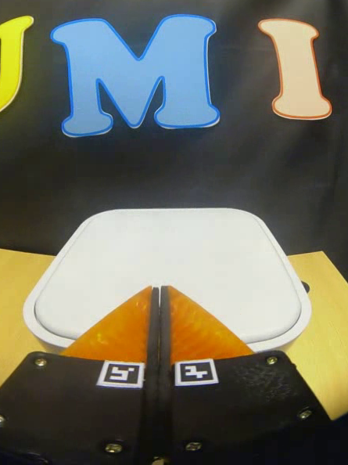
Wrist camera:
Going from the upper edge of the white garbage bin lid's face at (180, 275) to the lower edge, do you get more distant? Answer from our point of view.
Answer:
No.
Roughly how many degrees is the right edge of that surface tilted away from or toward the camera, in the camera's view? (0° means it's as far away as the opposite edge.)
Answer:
3° away.
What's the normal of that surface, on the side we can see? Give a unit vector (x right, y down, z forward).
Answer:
[0.02, -0.84, -0.54]
